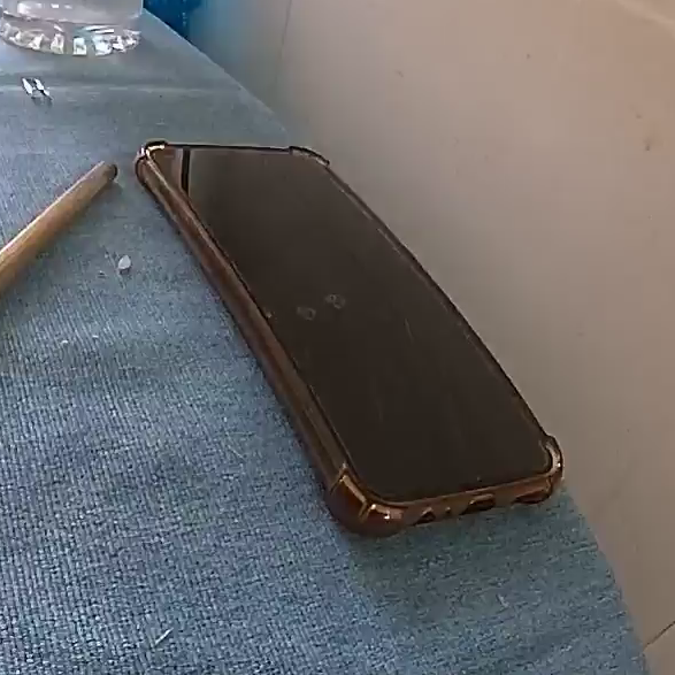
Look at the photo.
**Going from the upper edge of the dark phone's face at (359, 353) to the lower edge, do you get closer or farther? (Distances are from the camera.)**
closer

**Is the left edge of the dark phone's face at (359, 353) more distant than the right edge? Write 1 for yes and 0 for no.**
0

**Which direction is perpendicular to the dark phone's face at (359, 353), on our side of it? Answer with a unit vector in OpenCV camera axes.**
(0.34, -0.74, -0.58)

